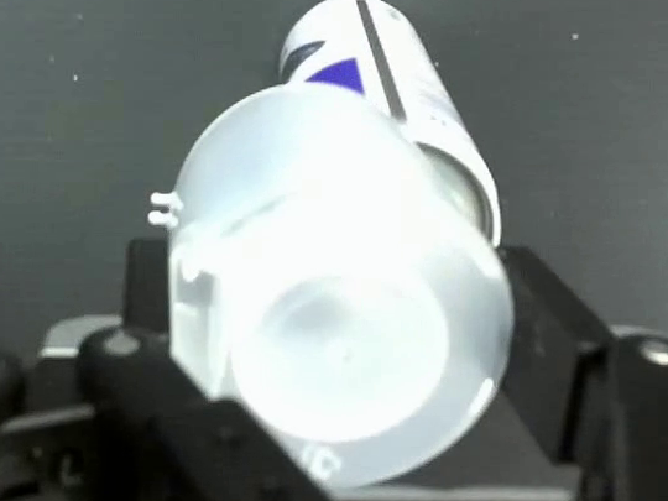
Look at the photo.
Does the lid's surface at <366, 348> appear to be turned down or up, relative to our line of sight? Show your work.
Normal (right, down, forward): [0.16, 0.41, -0.90]
Result: Down

